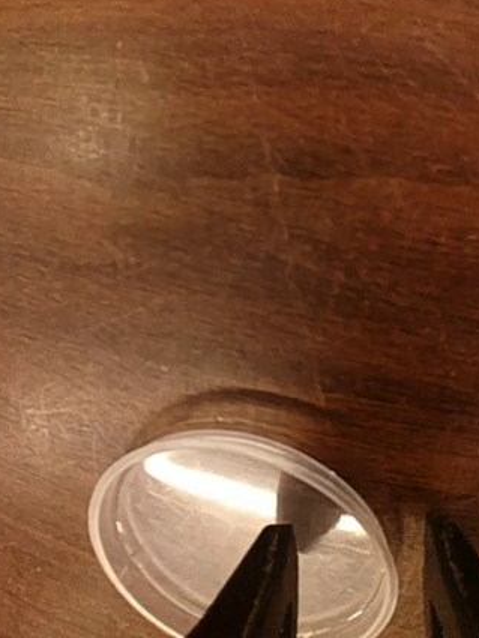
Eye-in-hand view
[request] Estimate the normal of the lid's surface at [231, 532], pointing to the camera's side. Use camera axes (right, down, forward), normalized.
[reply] x=-0.31, y=0.28, z=-0.91
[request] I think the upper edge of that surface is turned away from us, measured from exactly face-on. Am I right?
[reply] no
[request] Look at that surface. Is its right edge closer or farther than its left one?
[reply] closer
